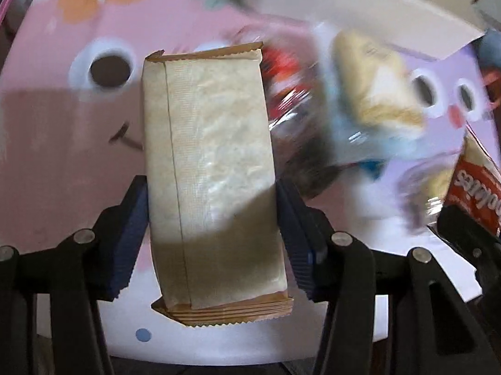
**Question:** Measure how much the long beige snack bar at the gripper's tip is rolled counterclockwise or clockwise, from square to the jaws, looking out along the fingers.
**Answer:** 3 deg CCW.

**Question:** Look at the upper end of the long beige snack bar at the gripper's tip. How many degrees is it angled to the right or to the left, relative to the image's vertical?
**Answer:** 3 deg left.

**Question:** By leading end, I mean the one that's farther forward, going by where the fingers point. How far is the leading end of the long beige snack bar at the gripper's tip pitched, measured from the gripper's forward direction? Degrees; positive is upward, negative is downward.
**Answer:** 61

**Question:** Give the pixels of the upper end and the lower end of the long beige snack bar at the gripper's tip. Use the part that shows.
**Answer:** (203, 45) and (216, 310)

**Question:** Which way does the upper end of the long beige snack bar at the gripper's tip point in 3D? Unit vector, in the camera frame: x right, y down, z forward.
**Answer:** x=-0.06, y=-1.00, z=-0.03

